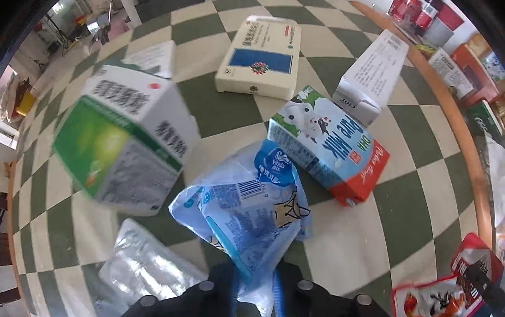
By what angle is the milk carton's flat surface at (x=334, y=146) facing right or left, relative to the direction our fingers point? left by 2°
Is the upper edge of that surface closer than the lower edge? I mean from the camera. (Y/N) N
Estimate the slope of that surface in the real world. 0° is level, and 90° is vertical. 2°
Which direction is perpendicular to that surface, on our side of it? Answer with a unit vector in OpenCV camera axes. x=-0.03, y=-0.34, z=-0.94
